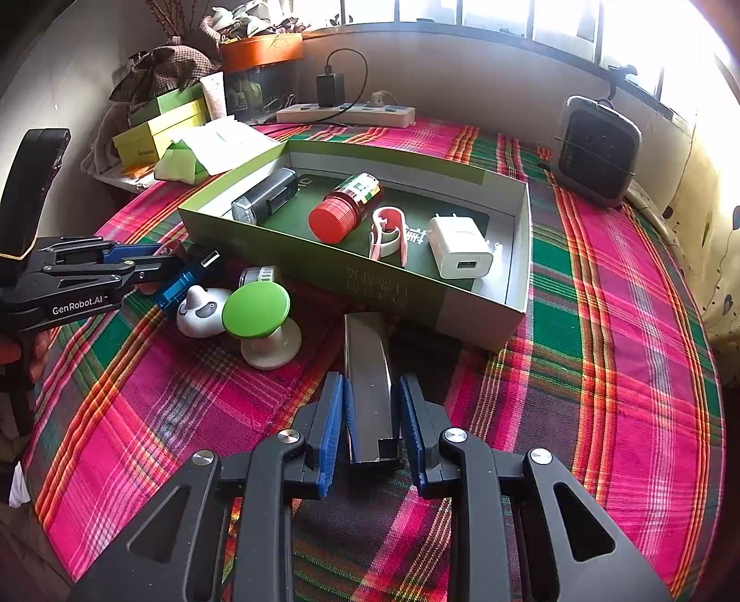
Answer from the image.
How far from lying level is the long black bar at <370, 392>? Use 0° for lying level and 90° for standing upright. 8 deg.
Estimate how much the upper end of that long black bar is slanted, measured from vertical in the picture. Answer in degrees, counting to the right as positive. -7
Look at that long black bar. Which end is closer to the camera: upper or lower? The lower end.
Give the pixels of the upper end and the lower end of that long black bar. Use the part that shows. <361, 312> and <379, 471>
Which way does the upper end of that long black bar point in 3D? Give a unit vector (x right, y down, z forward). (-0.10, -0.66, 0.75)
